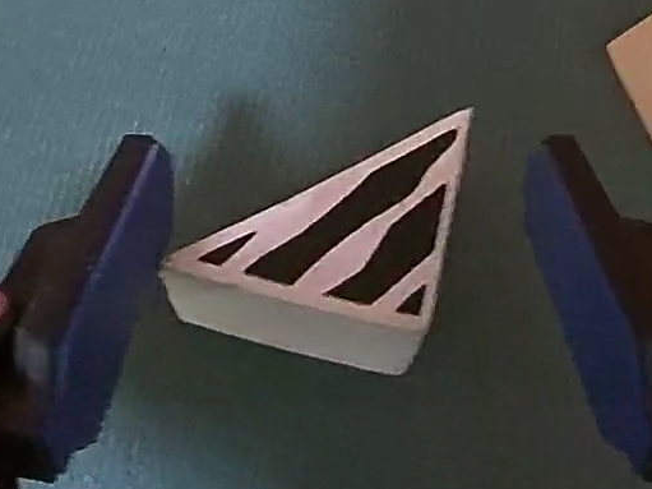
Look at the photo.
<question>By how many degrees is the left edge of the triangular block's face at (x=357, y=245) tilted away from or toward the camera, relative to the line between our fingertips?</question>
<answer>0°</answer>
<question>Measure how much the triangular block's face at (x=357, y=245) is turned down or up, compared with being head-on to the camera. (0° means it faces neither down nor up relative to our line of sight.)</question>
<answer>up by 22°</answer>
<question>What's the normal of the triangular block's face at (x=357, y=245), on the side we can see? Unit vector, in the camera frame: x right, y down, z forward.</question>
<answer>[-0.02, -0.38, -0.92]</answer>
